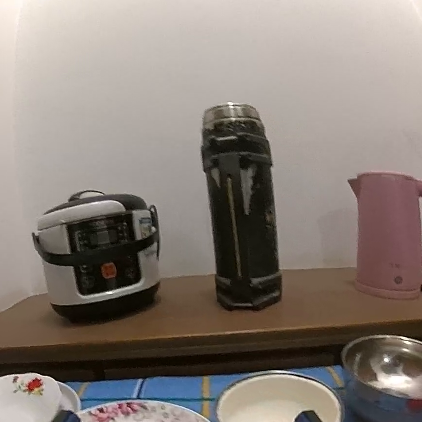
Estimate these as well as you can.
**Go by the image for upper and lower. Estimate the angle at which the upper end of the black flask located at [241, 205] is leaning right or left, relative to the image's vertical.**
left by 5°

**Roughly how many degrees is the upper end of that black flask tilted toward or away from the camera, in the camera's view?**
away by 3°

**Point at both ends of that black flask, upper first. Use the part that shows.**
[229, 103] and [248, 309]

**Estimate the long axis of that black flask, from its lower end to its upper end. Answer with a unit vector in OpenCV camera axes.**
x=-0.09, y=-1.00, z=0.04

